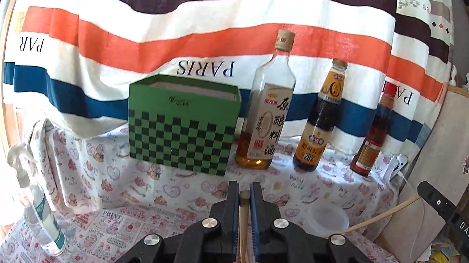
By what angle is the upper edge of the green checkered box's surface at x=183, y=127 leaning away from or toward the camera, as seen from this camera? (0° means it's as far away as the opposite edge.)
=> toward by 23 deg
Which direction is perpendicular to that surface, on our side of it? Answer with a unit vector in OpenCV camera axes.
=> x=0.01, y=0.41, z=-0.91
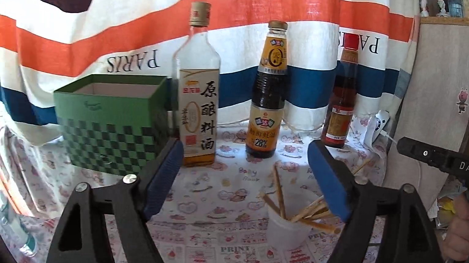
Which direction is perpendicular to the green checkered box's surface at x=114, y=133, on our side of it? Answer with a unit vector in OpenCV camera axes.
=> x=0.17, y=0.48, z=-0.86
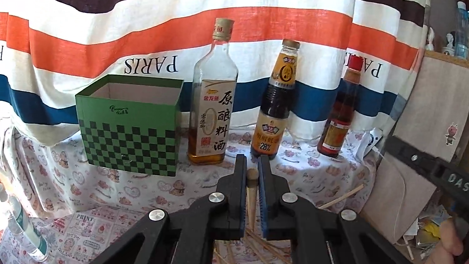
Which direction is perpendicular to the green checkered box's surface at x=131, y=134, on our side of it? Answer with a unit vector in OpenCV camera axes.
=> x=0.16, y=0.51, z=-0.85
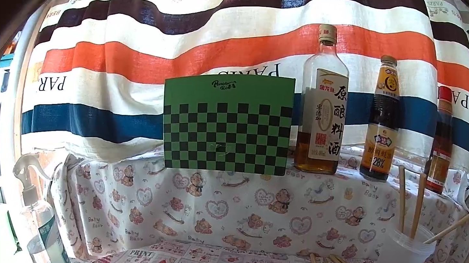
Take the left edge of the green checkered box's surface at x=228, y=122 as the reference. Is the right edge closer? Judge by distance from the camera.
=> yep
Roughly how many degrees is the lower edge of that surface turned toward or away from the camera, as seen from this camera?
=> away by 3 deg
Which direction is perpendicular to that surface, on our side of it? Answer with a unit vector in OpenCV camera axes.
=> x=-0.17, y=0.09, z=-0.98
